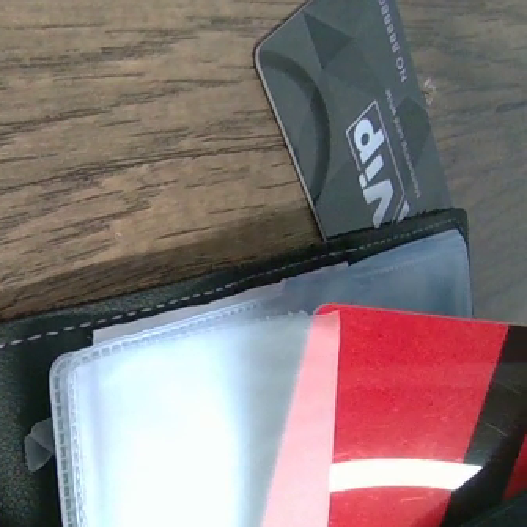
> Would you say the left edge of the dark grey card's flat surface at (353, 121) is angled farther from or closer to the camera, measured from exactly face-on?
closer
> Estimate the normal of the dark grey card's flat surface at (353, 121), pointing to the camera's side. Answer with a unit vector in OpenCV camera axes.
[0.79, -0.05, -0.61]
